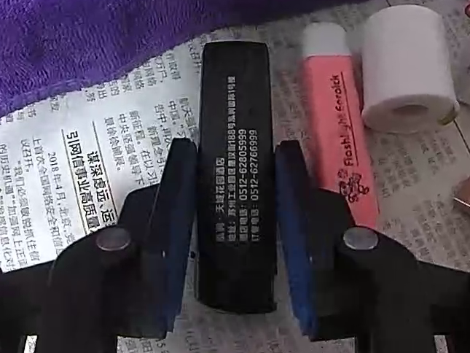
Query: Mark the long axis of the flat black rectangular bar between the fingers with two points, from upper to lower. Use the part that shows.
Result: column 238, row 41 and column 236, row 314
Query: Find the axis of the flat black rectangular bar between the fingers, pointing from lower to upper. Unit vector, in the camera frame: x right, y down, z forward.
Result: [0.01, -0.96, 0.28]
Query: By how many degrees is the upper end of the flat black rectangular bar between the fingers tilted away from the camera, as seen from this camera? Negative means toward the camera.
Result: 18
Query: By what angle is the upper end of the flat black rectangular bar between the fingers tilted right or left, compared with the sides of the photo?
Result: 0°
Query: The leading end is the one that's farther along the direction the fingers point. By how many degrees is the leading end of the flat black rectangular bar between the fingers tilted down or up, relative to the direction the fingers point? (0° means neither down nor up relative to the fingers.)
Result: Up by 41°
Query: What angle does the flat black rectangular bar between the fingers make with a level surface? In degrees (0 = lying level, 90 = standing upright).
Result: 5°
